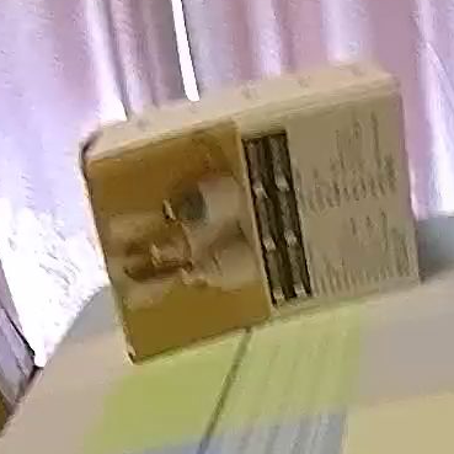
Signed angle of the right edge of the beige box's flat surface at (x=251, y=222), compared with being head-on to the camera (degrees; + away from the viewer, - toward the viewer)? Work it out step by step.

Normal (right, down, forward): [0.05, 0.26, -0.96]
Result: 4

